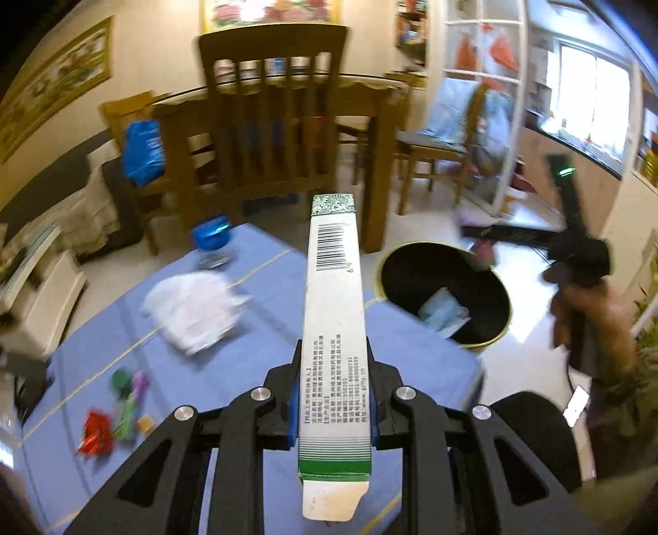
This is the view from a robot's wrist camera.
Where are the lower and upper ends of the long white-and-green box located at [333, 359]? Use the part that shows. [334, 521] and [332, 193]
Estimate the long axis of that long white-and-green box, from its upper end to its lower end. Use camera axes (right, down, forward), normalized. [0.00, 0.76, -0.65]
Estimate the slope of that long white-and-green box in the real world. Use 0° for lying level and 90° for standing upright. 9 deg
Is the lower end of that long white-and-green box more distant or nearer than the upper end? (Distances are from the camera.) Nearer
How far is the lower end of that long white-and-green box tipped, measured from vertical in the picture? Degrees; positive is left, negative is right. 0
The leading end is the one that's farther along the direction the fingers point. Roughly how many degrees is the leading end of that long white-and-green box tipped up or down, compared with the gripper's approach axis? Up by 38 deg
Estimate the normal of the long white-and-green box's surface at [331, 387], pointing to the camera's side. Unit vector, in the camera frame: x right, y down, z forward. [-0.15, -0.67, -0.73]
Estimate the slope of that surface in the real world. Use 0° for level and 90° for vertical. 11 deg
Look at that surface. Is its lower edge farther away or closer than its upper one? Closer
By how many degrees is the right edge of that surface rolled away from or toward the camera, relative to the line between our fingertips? Toward the camera by 9 deg
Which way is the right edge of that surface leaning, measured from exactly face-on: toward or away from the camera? Toward the camera
